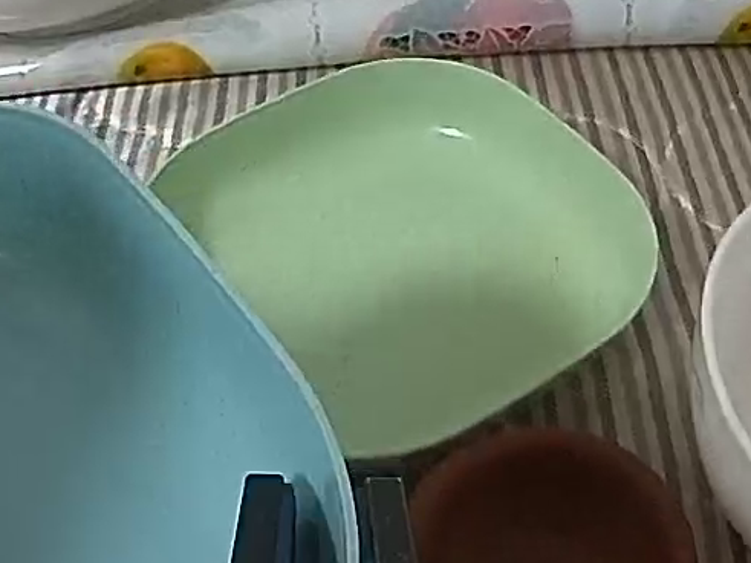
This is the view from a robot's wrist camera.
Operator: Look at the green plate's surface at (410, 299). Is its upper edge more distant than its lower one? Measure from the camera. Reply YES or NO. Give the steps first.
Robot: Normal (right, down, forward): [-0.06, -0.64, -0.76]
Result: YES
